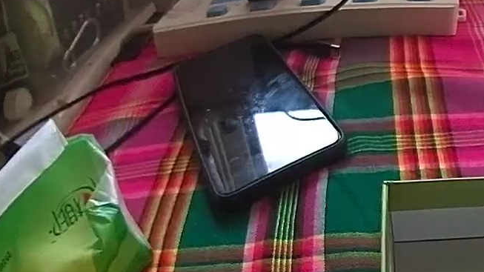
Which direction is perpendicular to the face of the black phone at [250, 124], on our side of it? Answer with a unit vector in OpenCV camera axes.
[-0.26, -0.77, -0.59]
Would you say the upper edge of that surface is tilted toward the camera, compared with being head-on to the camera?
no
